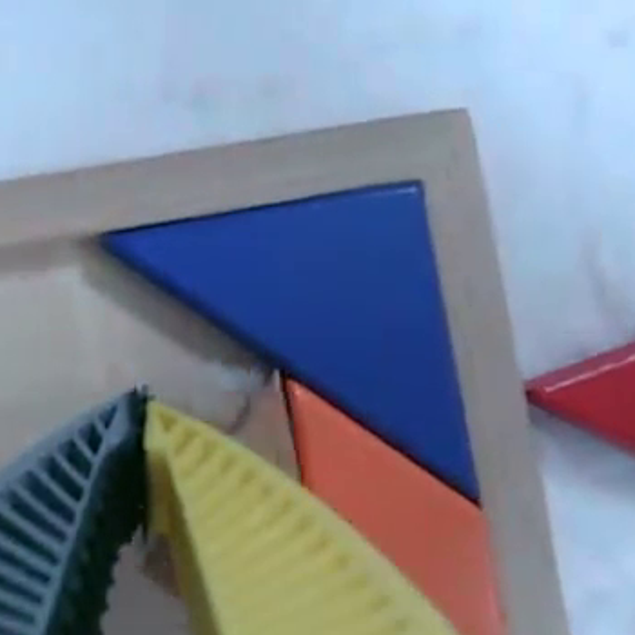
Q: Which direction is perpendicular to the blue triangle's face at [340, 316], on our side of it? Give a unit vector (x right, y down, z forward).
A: [0.18, -0.01, -0.98]
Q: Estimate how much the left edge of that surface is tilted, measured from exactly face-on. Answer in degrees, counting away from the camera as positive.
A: -12
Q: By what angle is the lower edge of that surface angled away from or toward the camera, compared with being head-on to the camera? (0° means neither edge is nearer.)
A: 0°
